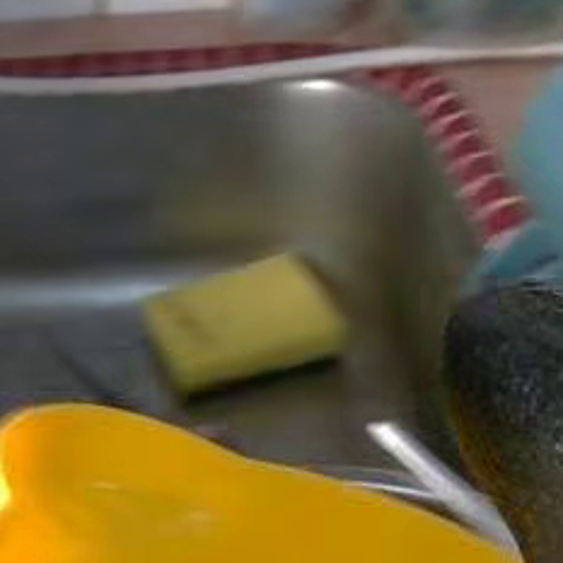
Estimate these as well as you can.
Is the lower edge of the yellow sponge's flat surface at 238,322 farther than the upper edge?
No.

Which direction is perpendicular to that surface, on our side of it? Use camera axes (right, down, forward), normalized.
x=-0.08, y=-0.64, z=-0.76

